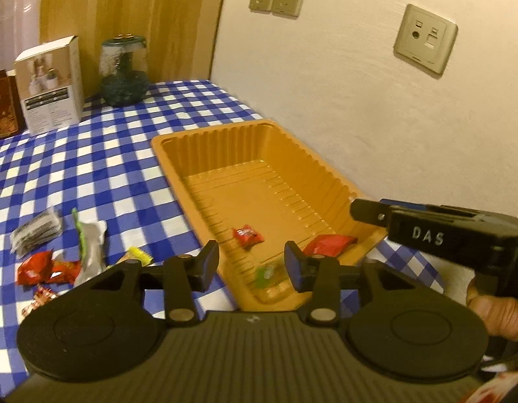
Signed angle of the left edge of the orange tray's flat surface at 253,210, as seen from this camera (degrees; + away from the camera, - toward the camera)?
-14
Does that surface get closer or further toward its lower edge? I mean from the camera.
closer
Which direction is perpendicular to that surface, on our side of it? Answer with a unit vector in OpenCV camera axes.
x=0.20, y=-0.69, z=-0.69
